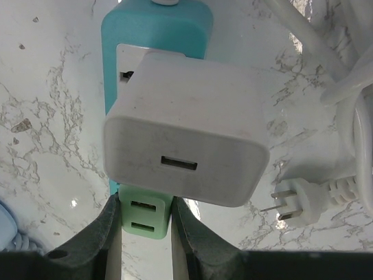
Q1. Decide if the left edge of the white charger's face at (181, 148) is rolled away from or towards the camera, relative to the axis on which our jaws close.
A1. Away from the camera

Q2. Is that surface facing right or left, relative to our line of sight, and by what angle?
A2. 11° left

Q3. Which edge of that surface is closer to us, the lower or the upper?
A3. The upper edge

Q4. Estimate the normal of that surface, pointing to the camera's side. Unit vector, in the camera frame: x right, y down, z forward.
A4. (-0.14, 0.53, -0.84)

